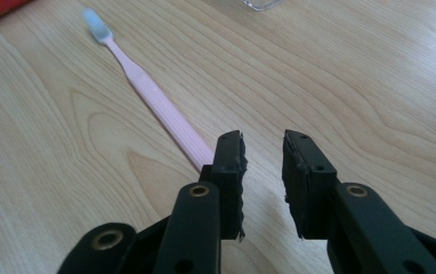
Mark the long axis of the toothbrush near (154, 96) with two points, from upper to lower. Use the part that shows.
(84, 10) and (209, 165)

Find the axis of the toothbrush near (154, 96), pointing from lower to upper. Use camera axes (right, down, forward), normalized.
[-0.59, -0.67, 0.44]

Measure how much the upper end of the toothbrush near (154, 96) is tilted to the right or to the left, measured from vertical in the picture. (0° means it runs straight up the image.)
left by 39°

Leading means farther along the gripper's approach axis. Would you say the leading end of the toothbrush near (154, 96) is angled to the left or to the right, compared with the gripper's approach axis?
left

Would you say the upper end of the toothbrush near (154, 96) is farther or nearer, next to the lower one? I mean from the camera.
farther

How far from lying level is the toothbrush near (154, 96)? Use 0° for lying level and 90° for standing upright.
0°

